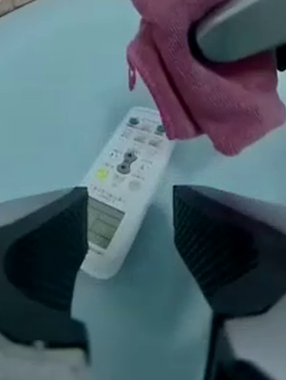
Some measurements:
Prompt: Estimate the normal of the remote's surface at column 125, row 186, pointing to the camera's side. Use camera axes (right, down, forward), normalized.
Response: x=-0.04, y=-0.42, z=-0.91

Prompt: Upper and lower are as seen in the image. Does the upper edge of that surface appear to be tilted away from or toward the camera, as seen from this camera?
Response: away from the camera

